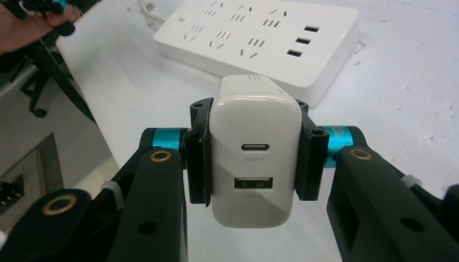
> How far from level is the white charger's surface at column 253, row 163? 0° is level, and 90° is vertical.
50°
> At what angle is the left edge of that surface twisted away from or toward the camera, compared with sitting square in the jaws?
Away from the camera by 2°
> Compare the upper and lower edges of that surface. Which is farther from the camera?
The lower edge
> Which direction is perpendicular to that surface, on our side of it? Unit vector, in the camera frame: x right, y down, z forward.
[-0.02, 0.30, -0.95]
